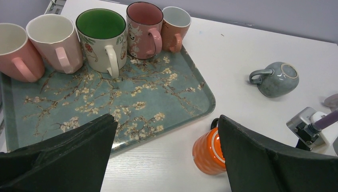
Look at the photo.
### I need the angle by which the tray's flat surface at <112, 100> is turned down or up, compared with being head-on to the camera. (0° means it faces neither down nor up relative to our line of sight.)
27° up

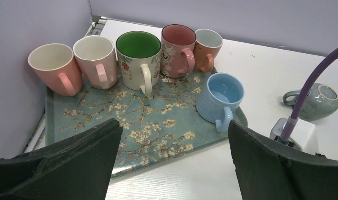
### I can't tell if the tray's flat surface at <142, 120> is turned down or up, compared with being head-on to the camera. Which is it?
up

